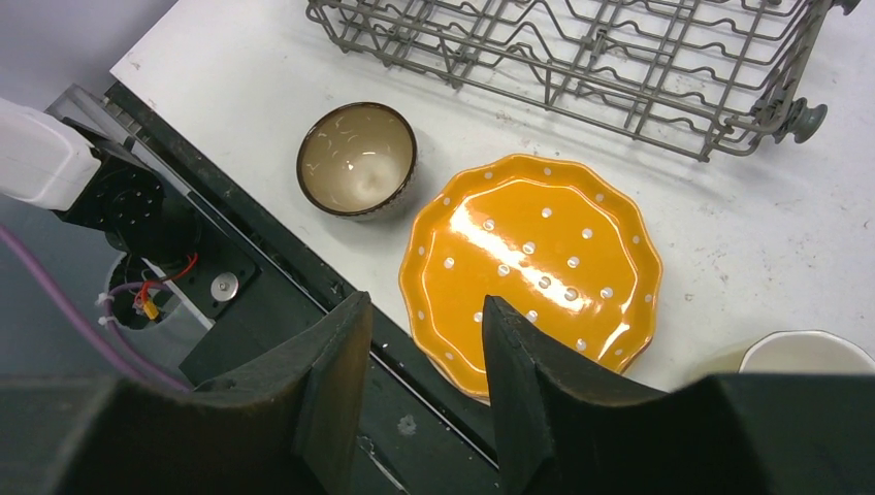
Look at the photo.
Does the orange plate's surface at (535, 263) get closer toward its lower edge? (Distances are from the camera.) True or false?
True.

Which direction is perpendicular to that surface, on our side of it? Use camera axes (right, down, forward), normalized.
[-0.19, -0.27, -0.94]

